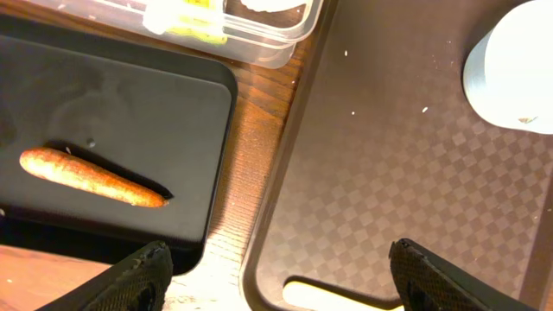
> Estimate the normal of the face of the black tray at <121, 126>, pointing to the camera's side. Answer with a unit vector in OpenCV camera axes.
x=0.04, y=-0.03, z=-1.00
